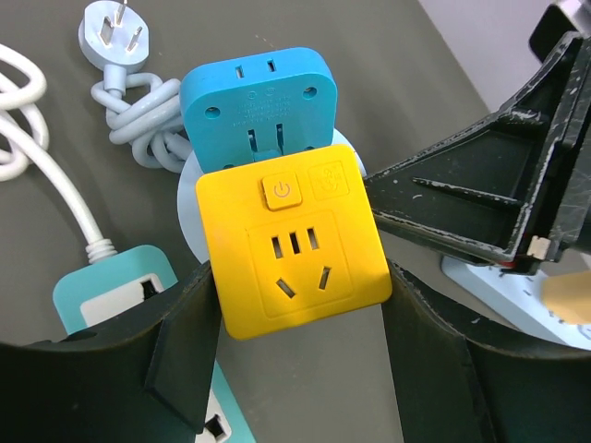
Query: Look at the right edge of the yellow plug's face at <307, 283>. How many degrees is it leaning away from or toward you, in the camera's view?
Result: 5 deg away from me
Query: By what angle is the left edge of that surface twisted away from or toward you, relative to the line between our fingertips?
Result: 5 deg toward me
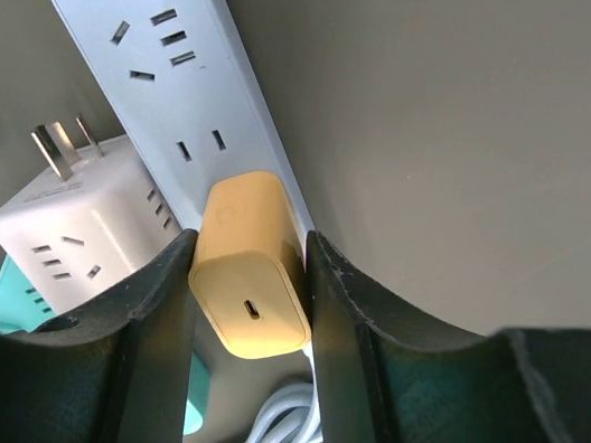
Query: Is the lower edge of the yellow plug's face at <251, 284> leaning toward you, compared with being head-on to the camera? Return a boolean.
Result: false
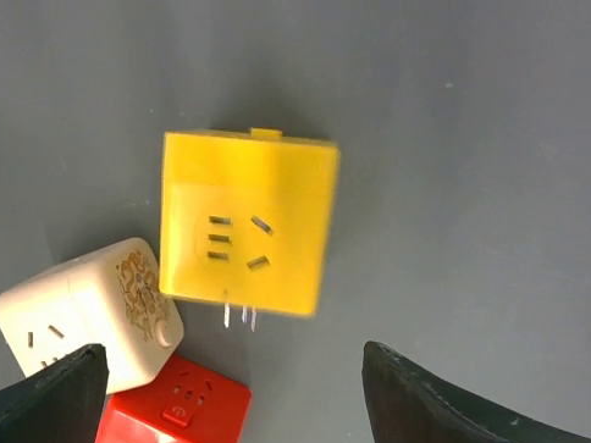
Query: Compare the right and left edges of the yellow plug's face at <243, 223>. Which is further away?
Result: the left edge
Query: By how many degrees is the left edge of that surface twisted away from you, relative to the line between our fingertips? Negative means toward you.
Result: 11
